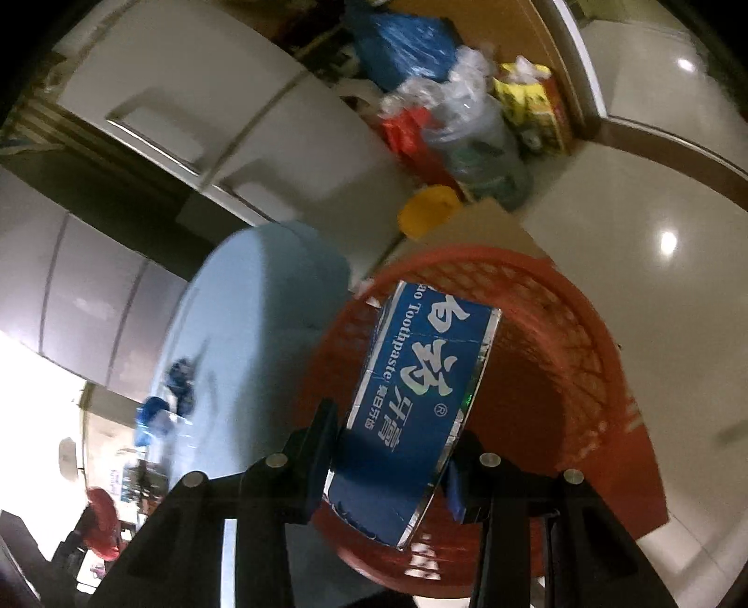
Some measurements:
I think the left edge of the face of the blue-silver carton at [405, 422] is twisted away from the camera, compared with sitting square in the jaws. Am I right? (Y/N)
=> Y
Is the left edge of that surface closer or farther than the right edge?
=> farther
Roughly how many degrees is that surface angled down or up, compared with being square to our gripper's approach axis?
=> up by 26 deg
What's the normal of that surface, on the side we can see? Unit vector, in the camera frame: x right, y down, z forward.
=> [-0.35, -0.26, -0.90]
